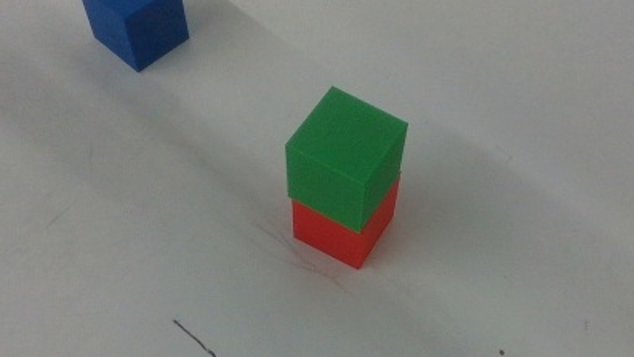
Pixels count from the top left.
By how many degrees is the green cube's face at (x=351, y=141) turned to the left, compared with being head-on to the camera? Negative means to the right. -5
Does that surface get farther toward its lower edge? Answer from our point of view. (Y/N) N
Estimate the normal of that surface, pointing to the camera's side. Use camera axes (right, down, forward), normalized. [0.03, -0.50, -0.86]
